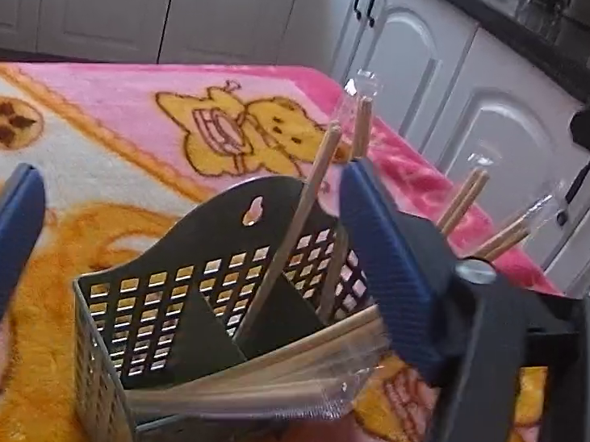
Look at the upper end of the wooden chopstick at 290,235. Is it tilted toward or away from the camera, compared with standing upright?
away
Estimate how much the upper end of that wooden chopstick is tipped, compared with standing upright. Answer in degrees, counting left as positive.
1
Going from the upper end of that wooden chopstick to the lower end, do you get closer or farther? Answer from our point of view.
farther
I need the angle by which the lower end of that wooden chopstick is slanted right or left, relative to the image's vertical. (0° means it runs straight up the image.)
left by 25 deg
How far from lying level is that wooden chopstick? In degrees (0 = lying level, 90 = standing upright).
82 deg
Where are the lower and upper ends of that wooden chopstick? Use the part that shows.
236,343 and 338,124
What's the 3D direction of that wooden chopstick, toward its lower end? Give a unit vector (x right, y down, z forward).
[-0.34, 0.79, 0.51]
